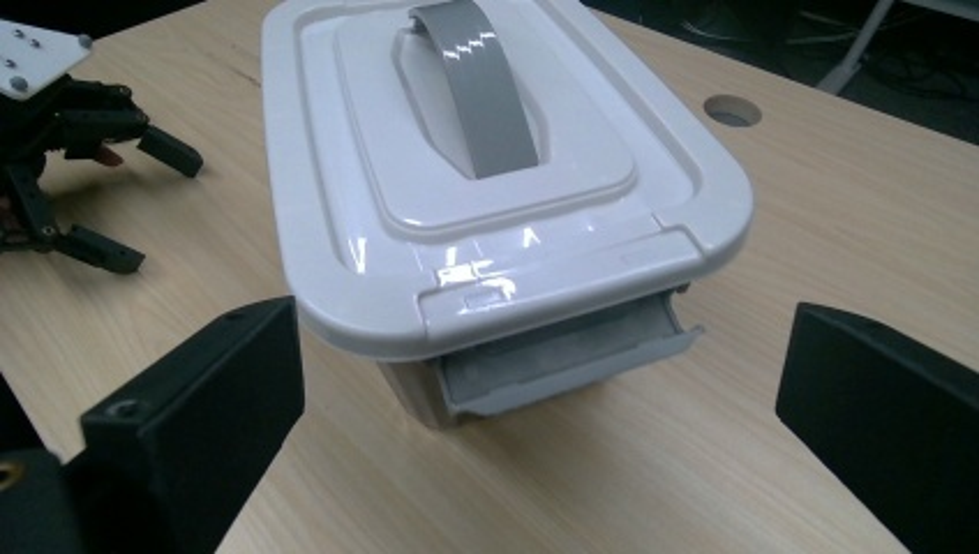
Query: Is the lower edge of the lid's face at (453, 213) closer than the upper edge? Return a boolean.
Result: True
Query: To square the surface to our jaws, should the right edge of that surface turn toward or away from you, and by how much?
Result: Turn it away from me by 1°.
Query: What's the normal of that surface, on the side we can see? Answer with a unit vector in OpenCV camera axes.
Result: (-0.01, -0.59, -0.81)
